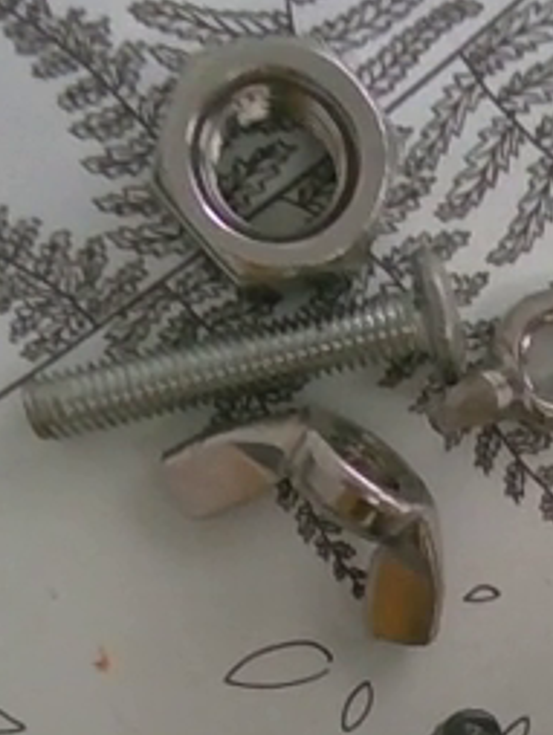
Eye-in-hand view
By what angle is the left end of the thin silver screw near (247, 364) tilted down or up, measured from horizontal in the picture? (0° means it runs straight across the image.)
down by 13°
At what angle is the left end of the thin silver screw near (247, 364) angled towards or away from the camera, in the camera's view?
away by 4°
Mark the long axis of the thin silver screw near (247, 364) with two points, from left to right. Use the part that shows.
(26, 414) and (460, 317)
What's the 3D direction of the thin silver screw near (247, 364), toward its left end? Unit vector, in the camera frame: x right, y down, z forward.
[-0.97, 0.23, 0.04]
